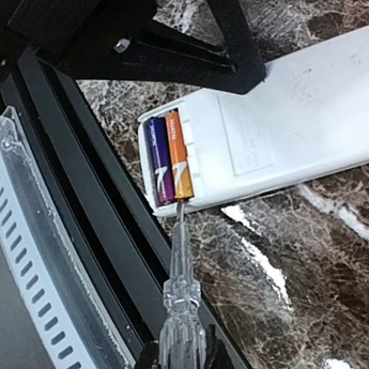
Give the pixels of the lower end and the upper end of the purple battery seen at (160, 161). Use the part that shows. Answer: (168, 204) and (153, 118)
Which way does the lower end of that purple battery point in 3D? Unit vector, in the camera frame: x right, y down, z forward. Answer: x=0.17, y=0.96, z=-0.22
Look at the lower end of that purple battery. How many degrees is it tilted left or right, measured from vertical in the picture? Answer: 9° right.
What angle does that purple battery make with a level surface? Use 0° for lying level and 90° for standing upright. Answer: 1°.
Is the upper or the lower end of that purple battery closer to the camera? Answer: The lower end.
